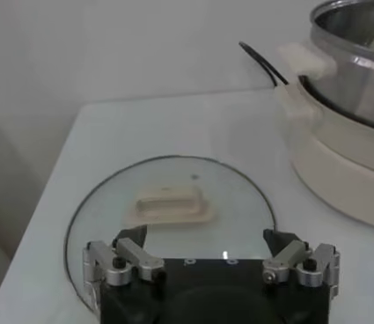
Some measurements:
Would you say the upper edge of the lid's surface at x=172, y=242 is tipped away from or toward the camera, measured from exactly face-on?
away from the camera
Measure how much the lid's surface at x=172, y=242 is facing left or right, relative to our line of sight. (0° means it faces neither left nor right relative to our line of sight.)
5° left
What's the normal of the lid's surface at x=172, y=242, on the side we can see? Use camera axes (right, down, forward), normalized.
x=-0.03, y=-0.74, z=-0.67
